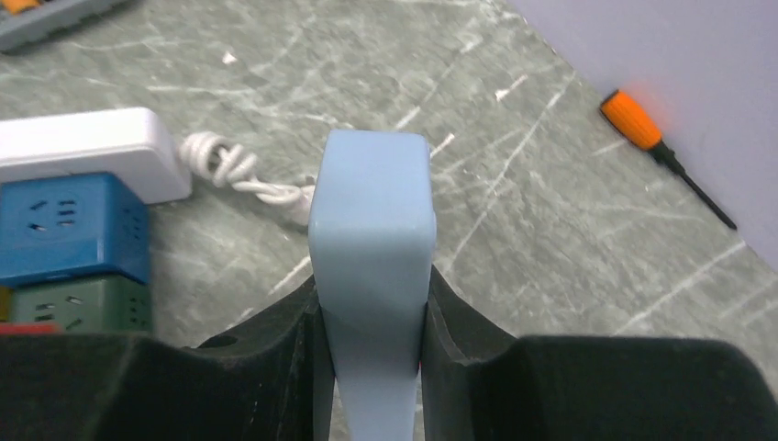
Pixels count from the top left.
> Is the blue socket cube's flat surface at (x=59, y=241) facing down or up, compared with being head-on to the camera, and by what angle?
20 deg up
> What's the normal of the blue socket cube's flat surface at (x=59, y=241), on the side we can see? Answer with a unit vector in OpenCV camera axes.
[0.18, -0.34, -0.92]
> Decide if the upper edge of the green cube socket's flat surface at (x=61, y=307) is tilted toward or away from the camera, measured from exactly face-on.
Away
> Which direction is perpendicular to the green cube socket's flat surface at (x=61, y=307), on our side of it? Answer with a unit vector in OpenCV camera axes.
[0.17, -0.34, -0.93]
